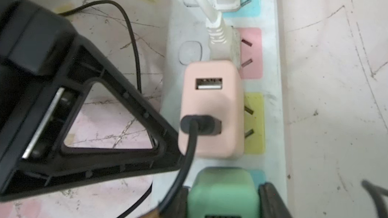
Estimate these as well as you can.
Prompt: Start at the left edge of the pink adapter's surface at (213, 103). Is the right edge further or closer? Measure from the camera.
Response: Closer

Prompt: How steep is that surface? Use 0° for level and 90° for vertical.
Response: 2 degrees

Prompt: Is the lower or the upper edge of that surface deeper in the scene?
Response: The upper edge

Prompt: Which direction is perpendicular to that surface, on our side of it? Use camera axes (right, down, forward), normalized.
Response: [-0.22, -0.17, -0.96]

